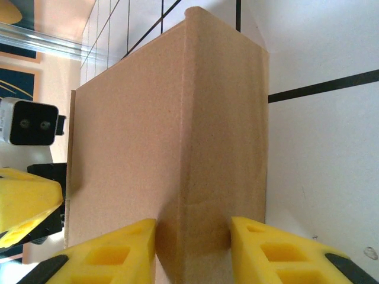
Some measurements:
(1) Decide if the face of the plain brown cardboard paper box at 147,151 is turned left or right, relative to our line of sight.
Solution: left
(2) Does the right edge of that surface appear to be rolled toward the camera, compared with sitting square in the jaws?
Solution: yes
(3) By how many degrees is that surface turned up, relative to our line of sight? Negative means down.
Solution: 5
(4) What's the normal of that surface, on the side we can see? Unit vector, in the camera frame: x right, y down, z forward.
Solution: (-0.75, -0.07, -0.66)
